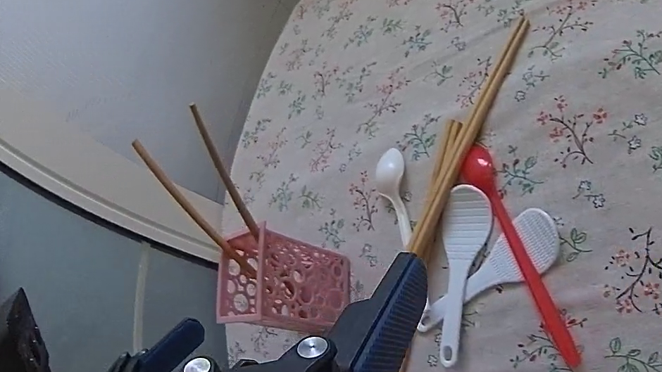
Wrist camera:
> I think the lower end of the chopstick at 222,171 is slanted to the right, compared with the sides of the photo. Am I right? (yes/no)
yes
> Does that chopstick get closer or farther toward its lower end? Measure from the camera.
farther
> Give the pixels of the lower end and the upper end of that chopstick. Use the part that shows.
258,236 and 191,103
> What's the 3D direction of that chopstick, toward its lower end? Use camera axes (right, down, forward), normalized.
[0.26, 0.70, 0.67]
